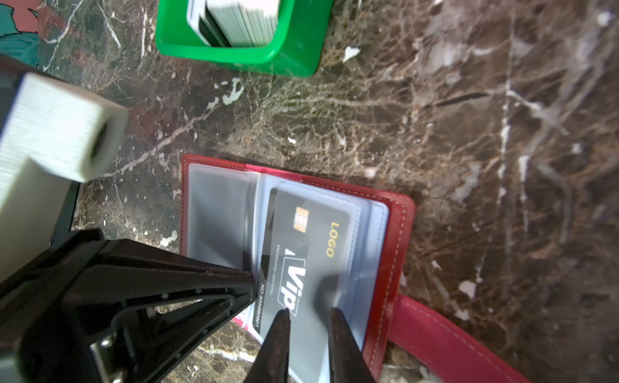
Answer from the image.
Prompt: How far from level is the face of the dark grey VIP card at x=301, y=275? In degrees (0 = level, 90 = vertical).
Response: 9°

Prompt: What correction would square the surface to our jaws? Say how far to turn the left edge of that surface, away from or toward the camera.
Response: turn it toward the camera by 40°

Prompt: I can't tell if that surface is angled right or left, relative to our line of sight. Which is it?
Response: left

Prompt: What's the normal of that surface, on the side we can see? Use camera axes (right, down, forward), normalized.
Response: (-0.63, -0.02, -0.78)

